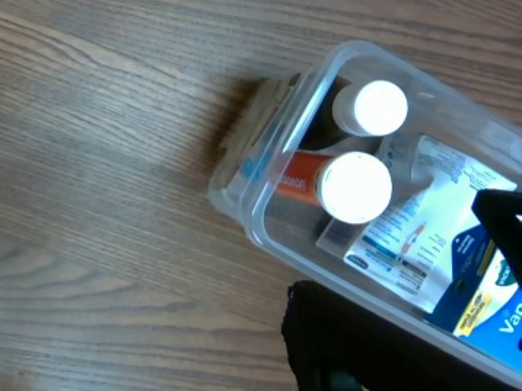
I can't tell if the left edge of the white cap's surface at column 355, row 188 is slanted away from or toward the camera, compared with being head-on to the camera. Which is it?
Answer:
Toward
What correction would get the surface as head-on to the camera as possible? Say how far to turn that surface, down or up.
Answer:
Turn it up by 6 degrees
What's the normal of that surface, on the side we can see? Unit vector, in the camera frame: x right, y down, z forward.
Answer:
[0.31, 0.12, -0.94]
